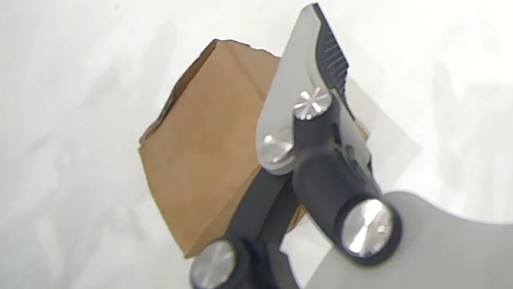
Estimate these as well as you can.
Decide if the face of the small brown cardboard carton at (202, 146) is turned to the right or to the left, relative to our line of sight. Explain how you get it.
Normal (right, down, forward): [-0.68, -0.07, -0.73]
Result: to the left
